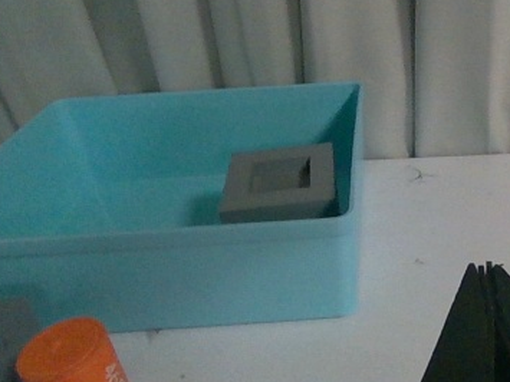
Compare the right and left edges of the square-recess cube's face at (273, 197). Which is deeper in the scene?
left
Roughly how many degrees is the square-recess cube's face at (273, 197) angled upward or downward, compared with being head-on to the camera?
up by 52 degrees
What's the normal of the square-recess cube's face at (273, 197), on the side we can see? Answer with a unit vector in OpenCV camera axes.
x=-0.16, y=-0.79, z=-0.59
